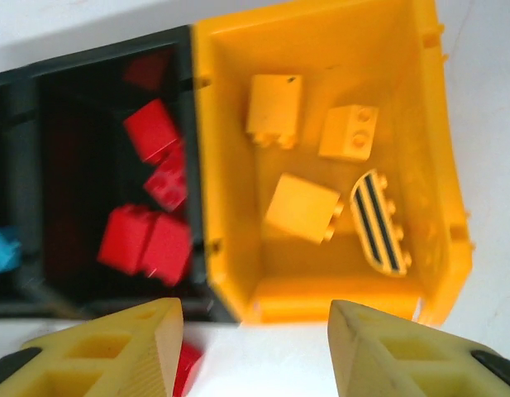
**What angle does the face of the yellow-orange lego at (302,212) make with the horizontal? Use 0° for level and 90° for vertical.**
1°.

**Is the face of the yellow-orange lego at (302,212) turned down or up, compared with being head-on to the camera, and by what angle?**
0°.

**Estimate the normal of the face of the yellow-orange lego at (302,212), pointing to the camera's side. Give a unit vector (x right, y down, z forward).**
x=-0.24, y=-0.04, z=-0.97

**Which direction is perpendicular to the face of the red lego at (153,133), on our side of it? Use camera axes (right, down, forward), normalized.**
x=-0.26, y=-0.03, z=-0.97

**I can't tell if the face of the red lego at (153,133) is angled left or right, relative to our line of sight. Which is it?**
Left.

